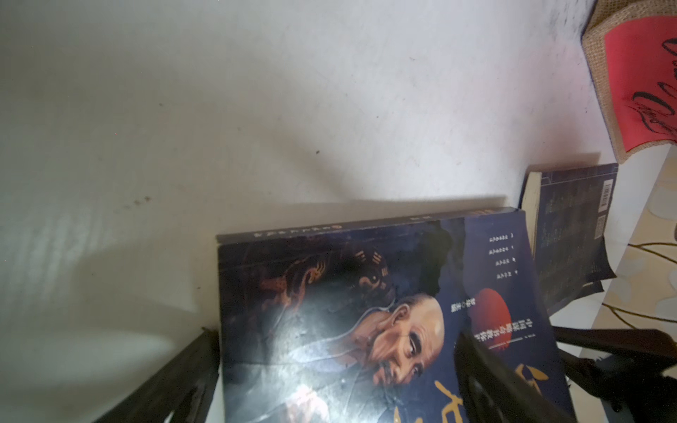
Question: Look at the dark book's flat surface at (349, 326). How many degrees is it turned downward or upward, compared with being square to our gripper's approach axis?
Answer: Up by 23°

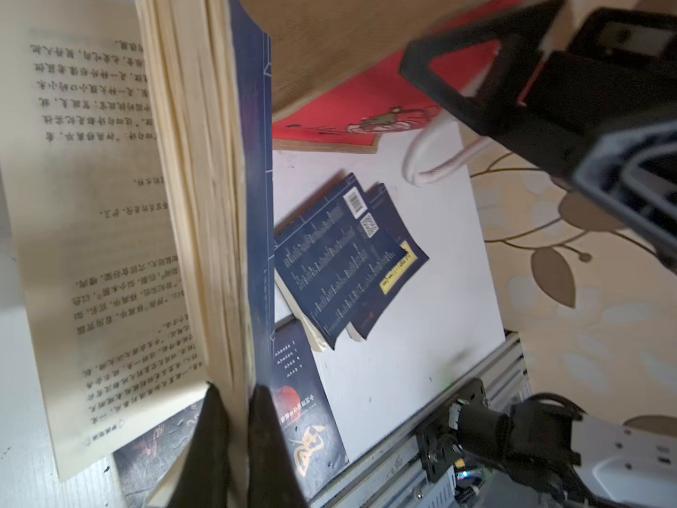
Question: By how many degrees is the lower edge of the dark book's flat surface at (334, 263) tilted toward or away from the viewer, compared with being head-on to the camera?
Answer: Toward by 10°

